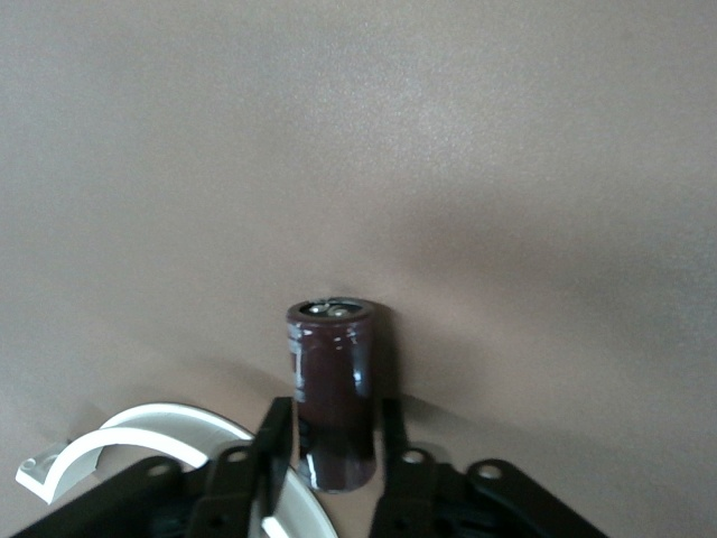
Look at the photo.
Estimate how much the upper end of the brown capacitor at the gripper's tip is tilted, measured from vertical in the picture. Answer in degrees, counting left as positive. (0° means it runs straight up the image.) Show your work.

Ends: upper 327,298; lower 340,491
Result: 4

